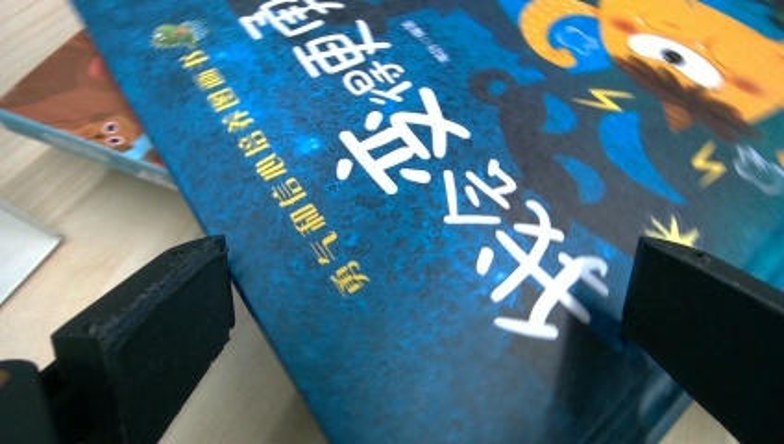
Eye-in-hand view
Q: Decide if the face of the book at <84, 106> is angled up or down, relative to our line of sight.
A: up
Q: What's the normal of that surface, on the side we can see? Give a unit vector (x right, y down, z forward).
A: x=0.10, y=-0.45, z=-0.89
